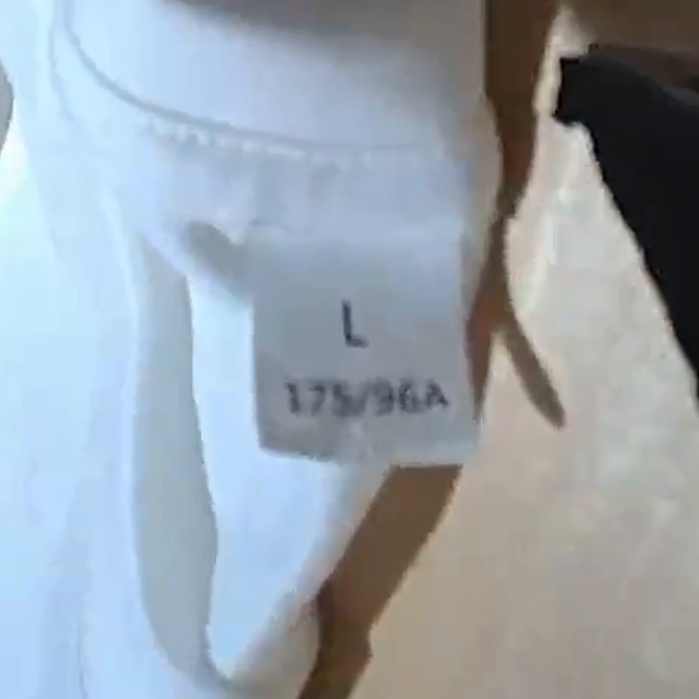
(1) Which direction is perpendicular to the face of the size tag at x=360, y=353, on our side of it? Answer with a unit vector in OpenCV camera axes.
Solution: (0.06, -0.29, -0.96)
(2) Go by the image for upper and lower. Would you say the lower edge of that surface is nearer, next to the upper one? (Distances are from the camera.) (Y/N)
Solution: Y
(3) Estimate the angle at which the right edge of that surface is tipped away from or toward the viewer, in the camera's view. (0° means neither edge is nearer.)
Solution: 4° away
